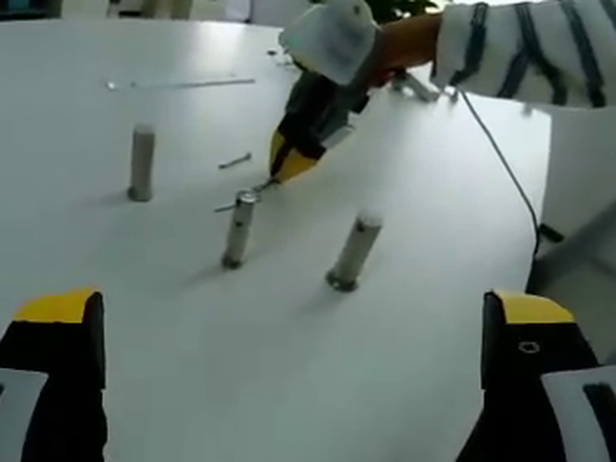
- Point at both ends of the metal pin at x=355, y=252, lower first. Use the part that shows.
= x=337, y=289 and x=372, y=215
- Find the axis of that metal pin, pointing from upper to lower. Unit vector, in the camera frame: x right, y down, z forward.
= x=-0.27, y=0.75, z=0.61
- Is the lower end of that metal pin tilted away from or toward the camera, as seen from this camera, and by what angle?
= 38° away
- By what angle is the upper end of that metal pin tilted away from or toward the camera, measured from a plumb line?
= 1° toward
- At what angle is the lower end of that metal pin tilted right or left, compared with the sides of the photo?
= 26° left
